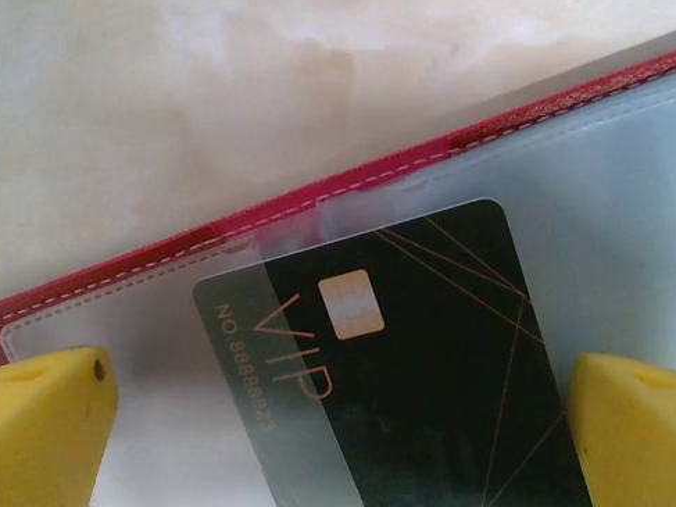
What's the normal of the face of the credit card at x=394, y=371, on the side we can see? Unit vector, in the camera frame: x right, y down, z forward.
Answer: x=-0.17, y=0.29, z=-0.94
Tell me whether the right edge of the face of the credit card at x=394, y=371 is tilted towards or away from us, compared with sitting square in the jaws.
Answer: towards
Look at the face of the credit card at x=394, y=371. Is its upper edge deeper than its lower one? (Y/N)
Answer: N
